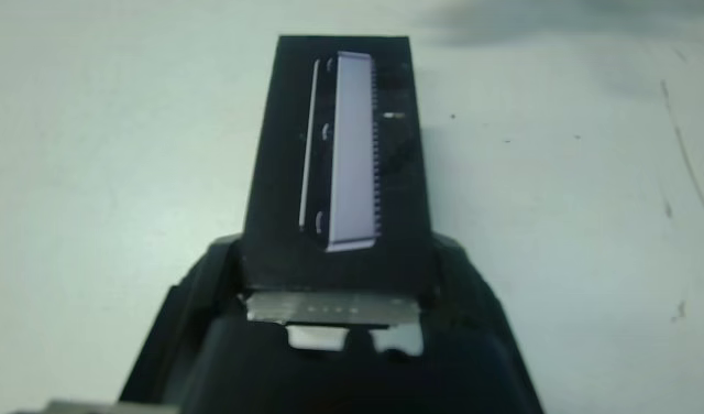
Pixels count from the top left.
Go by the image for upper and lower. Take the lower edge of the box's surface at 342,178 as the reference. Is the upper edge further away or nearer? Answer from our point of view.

Further away.

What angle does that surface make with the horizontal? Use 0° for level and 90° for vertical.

12°.

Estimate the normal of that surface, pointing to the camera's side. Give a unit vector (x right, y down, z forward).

[0.02, -0.55, -0.83]

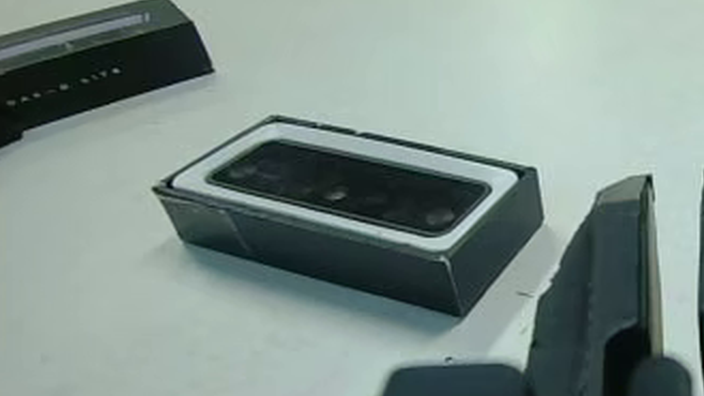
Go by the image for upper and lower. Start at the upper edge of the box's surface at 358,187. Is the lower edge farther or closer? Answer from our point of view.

Closer.

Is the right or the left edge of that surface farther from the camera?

Left.

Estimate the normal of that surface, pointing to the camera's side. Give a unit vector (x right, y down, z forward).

[-0.26, -0.80, -0.53]

